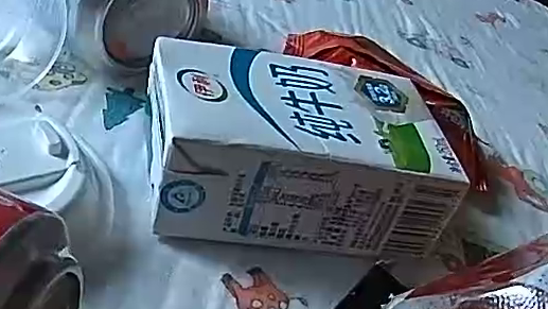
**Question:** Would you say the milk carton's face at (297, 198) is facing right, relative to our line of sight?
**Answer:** Yes

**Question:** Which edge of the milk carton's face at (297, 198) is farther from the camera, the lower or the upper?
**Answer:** The lower edge

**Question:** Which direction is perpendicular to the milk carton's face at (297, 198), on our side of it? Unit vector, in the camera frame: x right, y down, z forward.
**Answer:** x=0.18, y=0.60, z=-0.78

